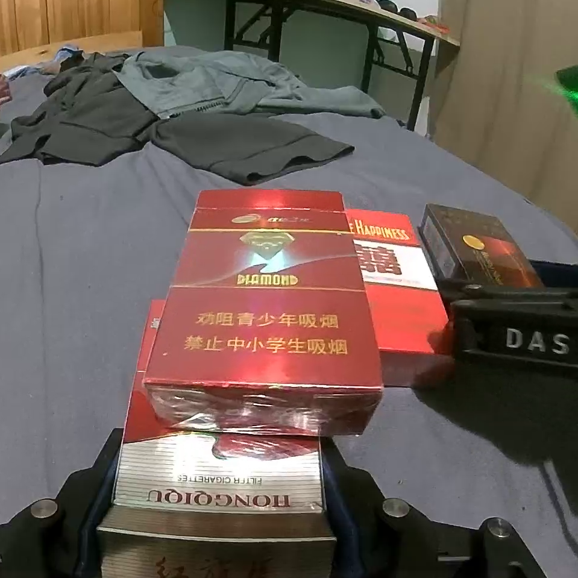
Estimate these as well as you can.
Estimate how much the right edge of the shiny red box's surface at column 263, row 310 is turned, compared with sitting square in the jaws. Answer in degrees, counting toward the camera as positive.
6
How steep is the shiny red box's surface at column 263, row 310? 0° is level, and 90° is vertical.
6°
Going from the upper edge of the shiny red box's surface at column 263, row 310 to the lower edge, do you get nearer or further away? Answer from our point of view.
Nearer
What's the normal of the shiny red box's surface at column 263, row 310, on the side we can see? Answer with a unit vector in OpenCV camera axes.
x=0.04, y=-0.76, z=-0.65
